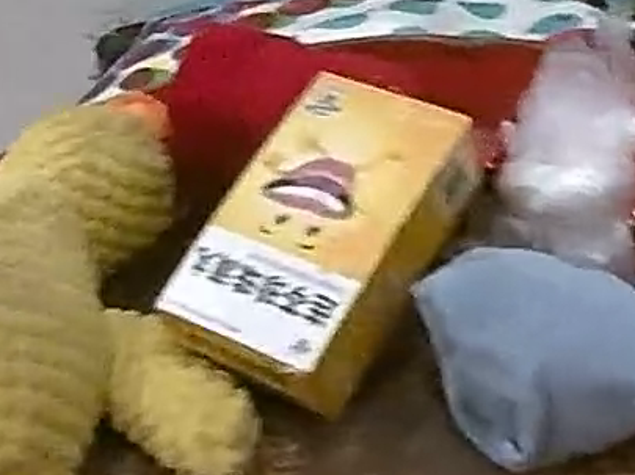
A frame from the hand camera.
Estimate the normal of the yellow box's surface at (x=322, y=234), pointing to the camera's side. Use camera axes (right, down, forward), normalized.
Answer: (-0.23, -0.54, -0.81)
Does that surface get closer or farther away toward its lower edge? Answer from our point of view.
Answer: Closer.
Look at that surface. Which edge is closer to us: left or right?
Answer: Right.
